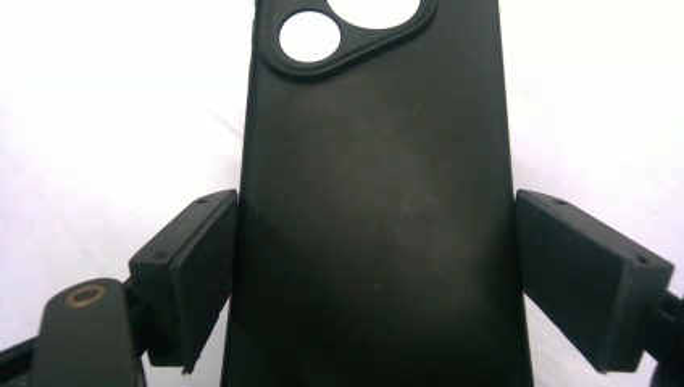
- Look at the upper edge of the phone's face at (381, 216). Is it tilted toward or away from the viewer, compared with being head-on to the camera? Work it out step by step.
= Normal (right, down, forward): (0.01, -0.25, -0.97)
Result: Away.
